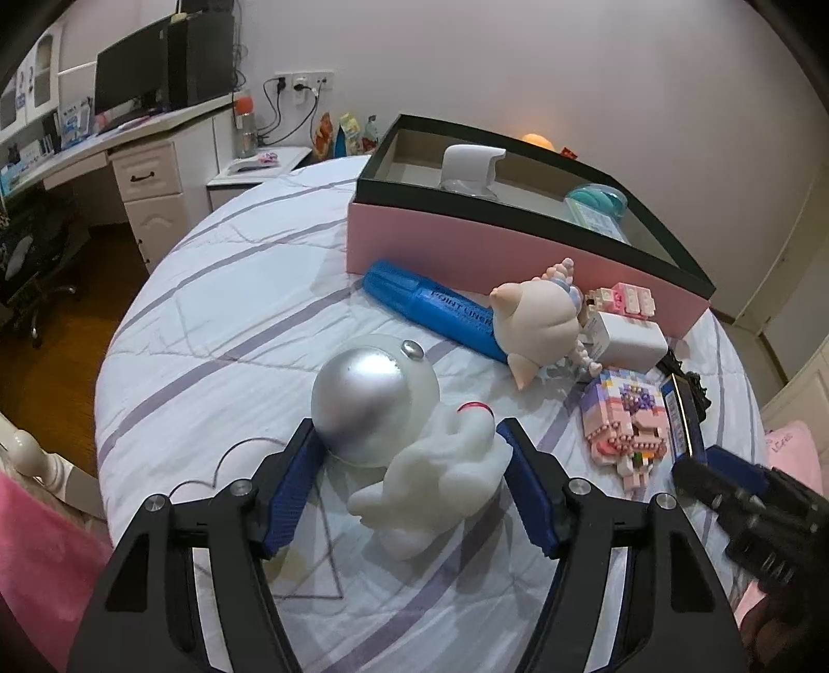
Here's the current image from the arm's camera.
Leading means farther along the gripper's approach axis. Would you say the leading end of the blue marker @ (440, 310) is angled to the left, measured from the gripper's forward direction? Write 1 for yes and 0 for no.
1
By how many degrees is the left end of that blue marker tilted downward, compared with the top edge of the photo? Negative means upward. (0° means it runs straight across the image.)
-29
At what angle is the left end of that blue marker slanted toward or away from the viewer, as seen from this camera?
9° away
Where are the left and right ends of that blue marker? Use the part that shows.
(367, 270) and (512, 351)
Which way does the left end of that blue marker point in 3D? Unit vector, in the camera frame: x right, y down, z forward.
(-0.85, -0.50, 0.18)
